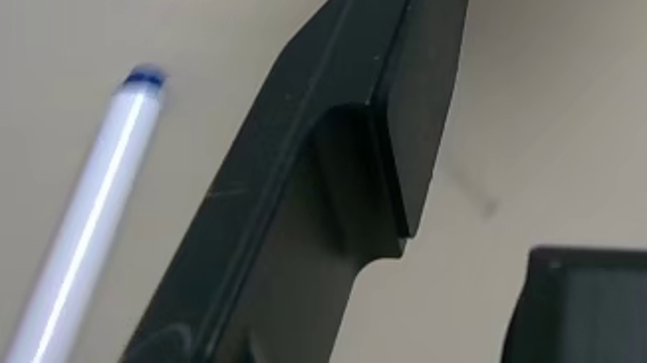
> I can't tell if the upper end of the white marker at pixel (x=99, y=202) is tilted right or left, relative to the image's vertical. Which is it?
right
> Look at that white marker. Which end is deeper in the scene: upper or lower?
the upper end
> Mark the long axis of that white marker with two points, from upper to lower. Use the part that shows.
(x=148, y=67) and (x=37, y=362)
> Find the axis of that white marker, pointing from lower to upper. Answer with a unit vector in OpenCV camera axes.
x=0.11, y=-0.93, z=0.35
